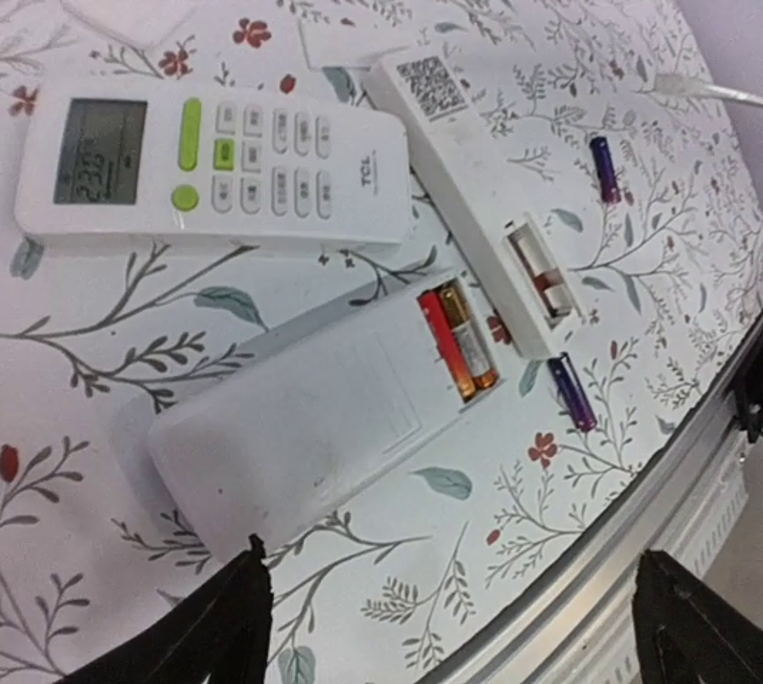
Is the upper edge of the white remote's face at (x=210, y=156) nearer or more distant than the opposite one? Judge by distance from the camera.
More distant
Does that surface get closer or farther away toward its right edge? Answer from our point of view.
Farther away
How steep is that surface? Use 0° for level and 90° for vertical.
1°
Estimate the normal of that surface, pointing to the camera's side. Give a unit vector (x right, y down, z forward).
[0.46, -0.09, -0.88]
